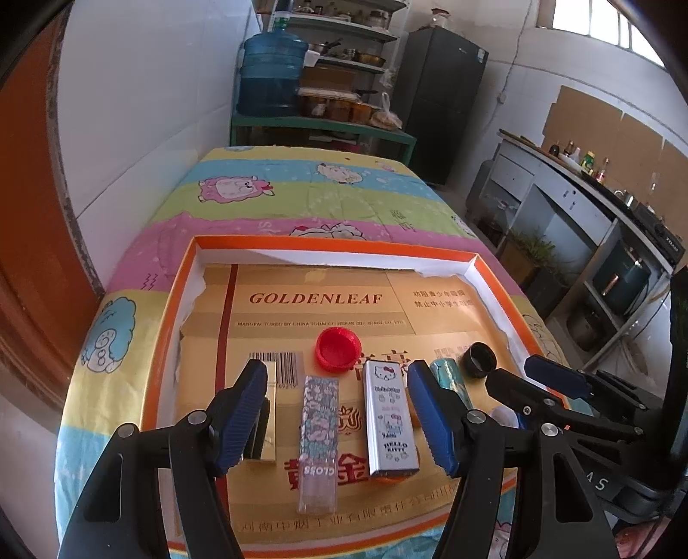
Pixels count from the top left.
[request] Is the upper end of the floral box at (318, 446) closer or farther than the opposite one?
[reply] Farther.
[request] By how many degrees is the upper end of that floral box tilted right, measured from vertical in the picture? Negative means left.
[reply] 2
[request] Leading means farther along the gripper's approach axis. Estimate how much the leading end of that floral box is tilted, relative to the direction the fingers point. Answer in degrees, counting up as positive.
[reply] 32
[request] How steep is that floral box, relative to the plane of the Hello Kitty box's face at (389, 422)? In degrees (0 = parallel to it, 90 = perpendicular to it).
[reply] 13 degrees.
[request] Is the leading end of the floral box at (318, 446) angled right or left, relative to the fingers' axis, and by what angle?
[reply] Right by 1 degree.
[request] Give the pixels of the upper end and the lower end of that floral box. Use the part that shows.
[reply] (321, 376) and (316, 515)
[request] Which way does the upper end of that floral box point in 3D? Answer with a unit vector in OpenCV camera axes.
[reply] x=-0.01, y=-0.70, z=0.71
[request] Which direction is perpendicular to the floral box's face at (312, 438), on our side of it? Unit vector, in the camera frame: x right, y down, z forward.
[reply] x=0.23, y=-0.70, z=-0.67
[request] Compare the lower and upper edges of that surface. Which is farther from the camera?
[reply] Upper.
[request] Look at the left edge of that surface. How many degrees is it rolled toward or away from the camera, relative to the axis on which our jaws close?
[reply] Toward by 12 degrees.
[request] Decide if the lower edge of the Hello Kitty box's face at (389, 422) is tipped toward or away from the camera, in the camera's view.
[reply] Toward.
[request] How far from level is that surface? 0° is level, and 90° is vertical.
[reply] 10 degrees.
